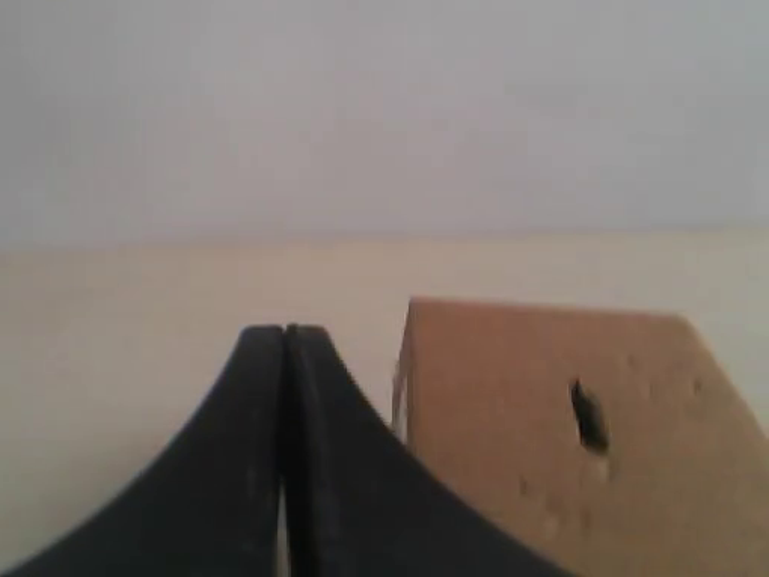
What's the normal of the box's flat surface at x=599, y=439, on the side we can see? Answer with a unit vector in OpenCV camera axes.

(0.02, -0.89, -0.45)

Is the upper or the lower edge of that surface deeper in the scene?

Upper.

